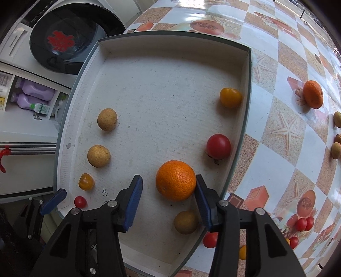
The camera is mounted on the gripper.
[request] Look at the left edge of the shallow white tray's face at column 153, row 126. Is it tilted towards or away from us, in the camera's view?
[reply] away
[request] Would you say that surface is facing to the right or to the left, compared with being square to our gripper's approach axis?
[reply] left
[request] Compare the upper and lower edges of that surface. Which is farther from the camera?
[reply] upper
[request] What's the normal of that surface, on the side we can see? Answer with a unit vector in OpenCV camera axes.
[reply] (-0.20, -0.08, -0.98)
